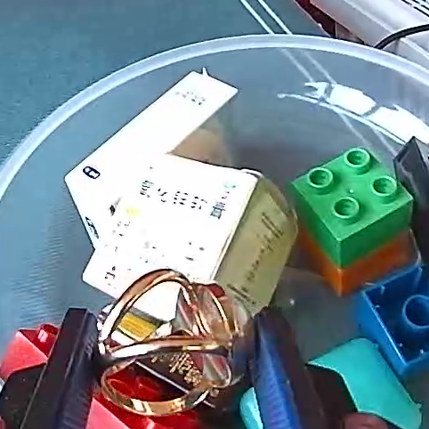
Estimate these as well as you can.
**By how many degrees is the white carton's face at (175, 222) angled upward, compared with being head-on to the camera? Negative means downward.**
27

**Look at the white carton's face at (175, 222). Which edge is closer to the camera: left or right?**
right

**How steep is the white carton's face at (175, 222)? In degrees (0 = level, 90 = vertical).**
22°

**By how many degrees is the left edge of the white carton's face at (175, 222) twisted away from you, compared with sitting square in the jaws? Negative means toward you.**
26

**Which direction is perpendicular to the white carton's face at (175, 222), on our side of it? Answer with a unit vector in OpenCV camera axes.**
x=-0.37, y=-0.42, z=-0.83

